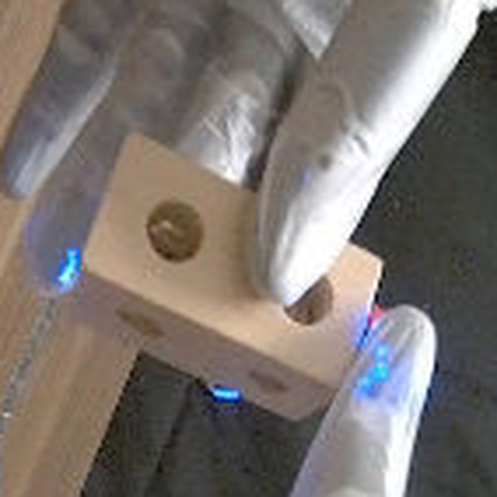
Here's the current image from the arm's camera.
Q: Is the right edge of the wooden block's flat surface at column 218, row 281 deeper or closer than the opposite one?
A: Deeper
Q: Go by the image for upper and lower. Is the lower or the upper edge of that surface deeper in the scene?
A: Upper
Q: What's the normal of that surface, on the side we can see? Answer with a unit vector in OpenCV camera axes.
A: x=0.20, y=-0.44, z=-0.88
